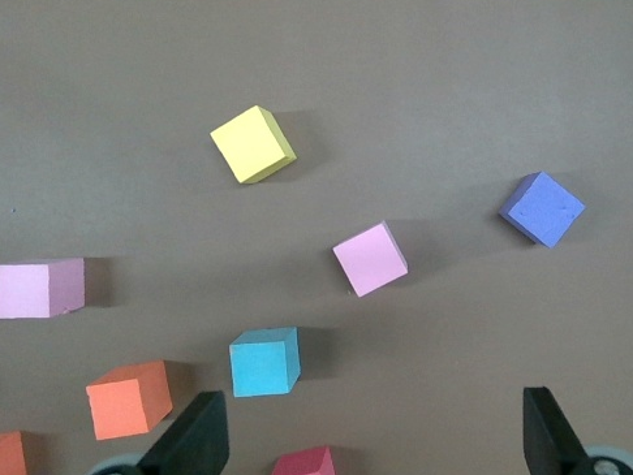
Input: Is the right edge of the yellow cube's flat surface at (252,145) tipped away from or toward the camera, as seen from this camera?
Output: Toward the camera.
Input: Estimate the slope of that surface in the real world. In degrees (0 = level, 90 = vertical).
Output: 1 degree.
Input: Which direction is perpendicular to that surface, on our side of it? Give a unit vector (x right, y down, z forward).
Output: [-0.21, 0.10, -0.97]
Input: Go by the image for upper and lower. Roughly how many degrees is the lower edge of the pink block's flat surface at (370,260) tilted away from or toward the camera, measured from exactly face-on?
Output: Away from the camera by 7 degrees.
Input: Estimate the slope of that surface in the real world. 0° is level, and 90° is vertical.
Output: 1 degree.
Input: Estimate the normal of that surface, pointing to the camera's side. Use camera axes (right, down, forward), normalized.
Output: [-0.22, 0.07, -0.97]
